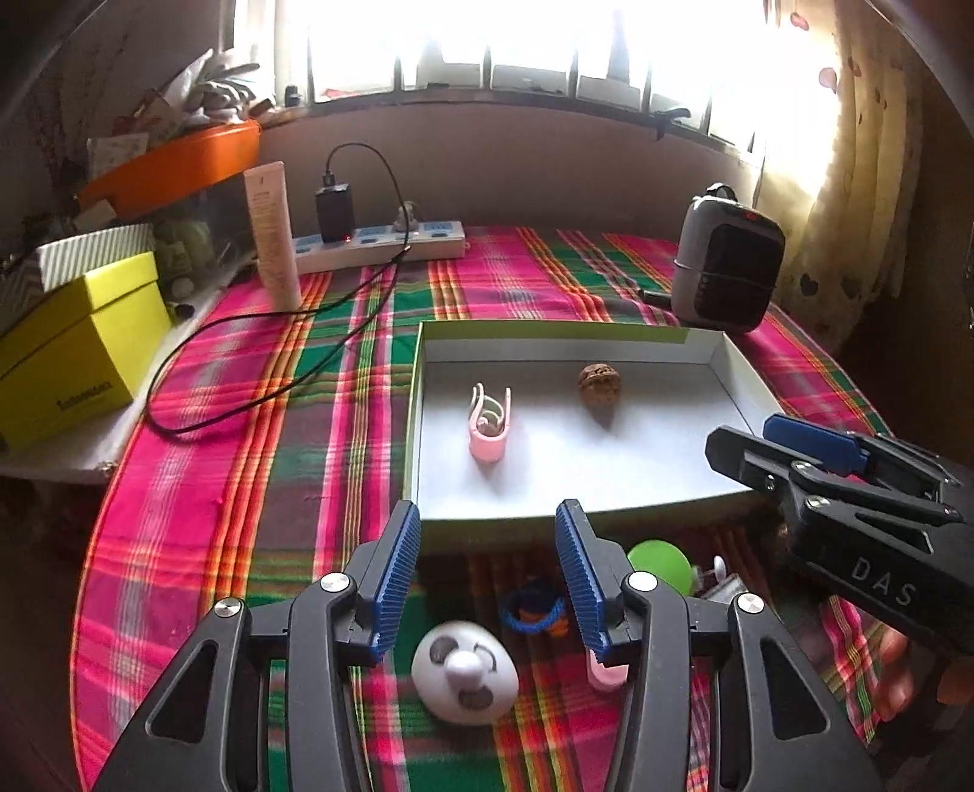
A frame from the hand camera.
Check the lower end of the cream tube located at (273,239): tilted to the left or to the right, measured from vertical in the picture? right
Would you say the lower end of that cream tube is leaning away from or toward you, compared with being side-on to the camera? away
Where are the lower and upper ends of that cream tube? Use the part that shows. (287,313) and (264,164)
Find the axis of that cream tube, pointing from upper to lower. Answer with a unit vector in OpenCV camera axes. x=-0.04, y=0.79, z=0.61
